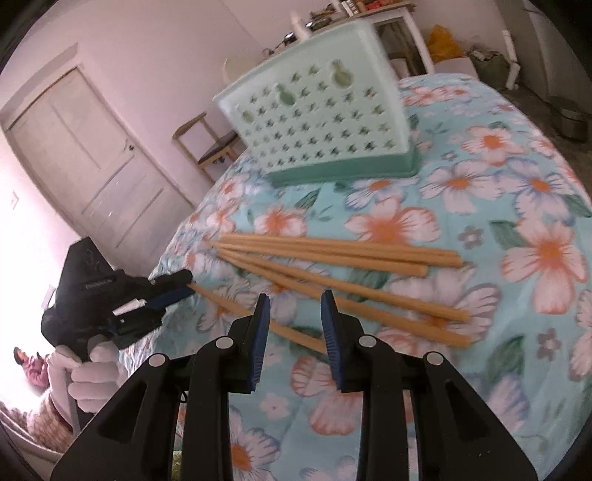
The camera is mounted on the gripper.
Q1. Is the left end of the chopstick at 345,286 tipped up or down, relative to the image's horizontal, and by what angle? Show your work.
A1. Ends: left 219,249; right 471,317
Result: Up by 15 deg

